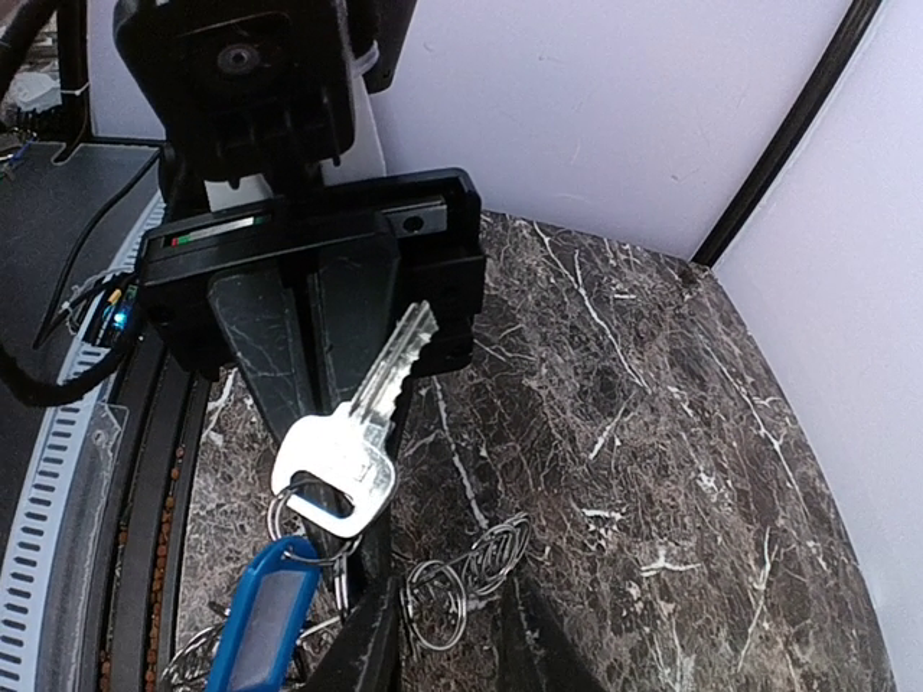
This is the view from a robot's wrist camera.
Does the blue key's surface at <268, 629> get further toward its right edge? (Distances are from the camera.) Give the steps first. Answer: Normal (right, down, forward): x=0.89, y=0.01, z=-0.46
Result: Yep
